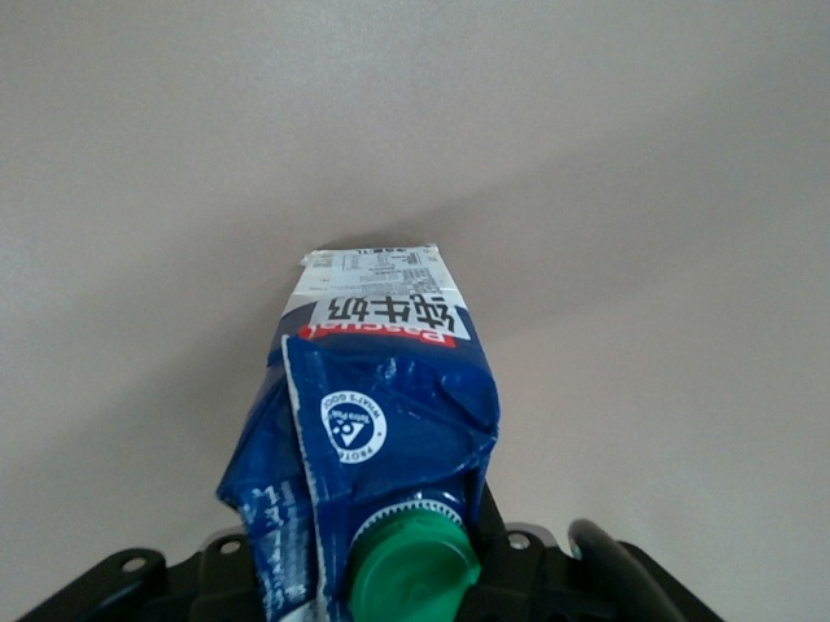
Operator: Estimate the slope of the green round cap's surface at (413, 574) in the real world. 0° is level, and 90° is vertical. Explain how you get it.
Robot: Normal (right, down, forward): (0.20, 0.17, -0.96)
Up: (0.13, 0.34, -0.93)
Result: 11 deg
